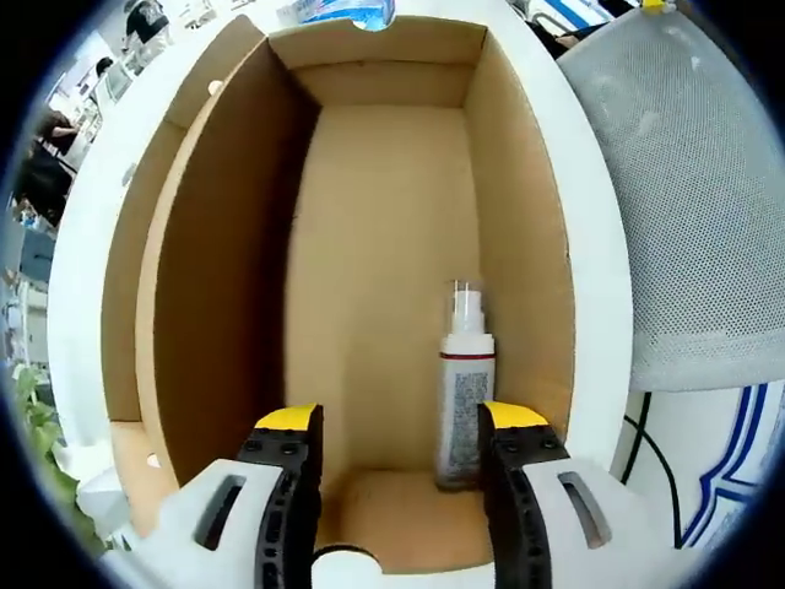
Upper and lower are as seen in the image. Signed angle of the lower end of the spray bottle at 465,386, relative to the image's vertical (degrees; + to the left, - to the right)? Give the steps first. Ends: lower 453,489; upper 469,281
Result: 4
